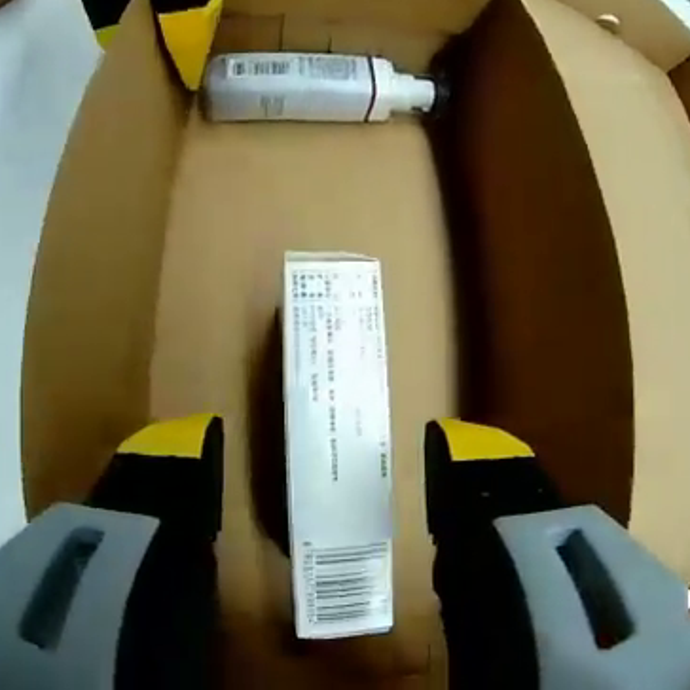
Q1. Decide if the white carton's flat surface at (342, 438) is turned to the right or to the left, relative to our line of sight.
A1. Right

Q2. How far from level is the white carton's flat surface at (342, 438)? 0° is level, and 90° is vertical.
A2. 1°

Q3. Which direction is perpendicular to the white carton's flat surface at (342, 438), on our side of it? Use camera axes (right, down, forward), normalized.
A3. [0.15, -0.10, -0.98]

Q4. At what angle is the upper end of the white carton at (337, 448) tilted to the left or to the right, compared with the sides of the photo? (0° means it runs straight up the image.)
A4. Left by 1°

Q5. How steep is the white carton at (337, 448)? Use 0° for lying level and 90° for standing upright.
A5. 1°

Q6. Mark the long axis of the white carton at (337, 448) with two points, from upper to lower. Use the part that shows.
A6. (330, 251) and (339, 638)

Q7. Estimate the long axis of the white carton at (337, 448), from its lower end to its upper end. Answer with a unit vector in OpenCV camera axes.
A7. [-0.04, -0.99, 0.10]

